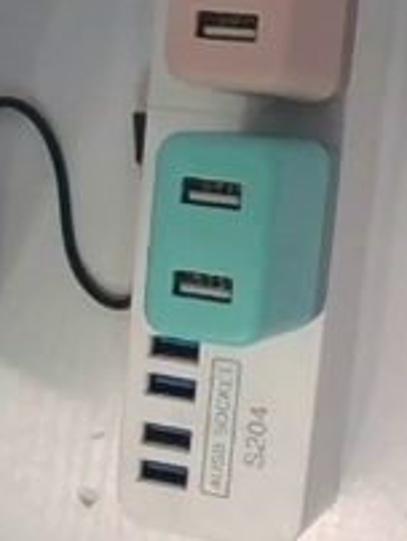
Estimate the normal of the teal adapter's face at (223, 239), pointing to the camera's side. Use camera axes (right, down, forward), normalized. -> [-0.40, 0.07, -0.92]
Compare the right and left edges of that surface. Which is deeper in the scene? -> Left
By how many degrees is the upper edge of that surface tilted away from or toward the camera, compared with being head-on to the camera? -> Toward by 3 degrees
